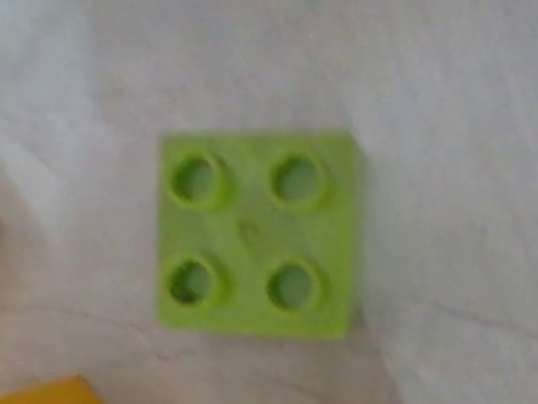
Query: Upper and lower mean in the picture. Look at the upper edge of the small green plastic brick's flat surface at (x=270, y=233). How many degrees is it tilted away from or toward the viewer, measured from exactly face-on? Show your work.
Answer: Normal (right, down, forward): x=-0.17, y=-0.13, z=-0.98
Result: away from the viewer by 5°
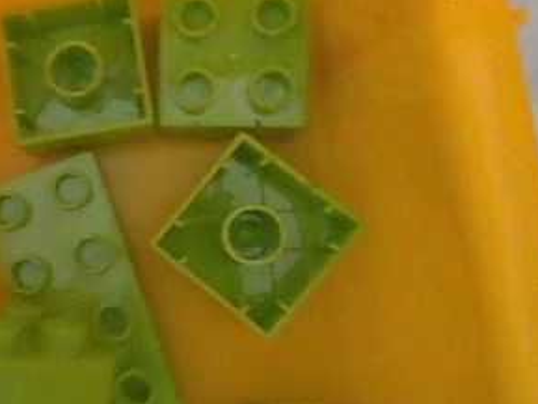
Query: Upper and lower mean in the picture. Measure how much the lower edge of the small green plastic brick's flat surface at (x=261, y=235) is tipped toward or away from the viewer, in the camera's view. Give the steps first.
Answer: Normal (right, down, forward): x=0.10, y=-0.06, z=-0.99
Result: toward the viewer by 1°
